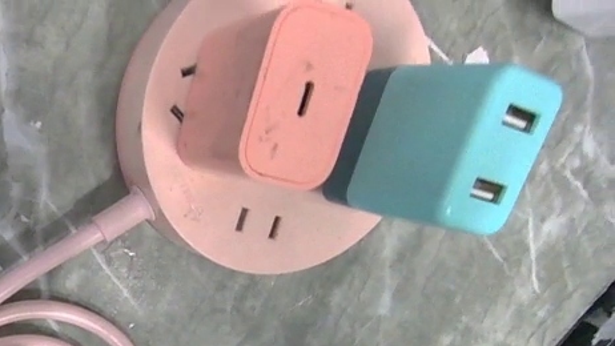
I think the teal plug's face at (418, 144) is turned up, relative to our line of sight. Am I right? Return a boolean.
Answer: True
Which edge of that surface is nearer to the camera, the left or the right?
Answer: The right edge.
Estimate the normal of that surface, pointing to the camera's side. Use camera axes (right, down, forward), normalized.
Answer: [-0.68, -0.21, -0.70]
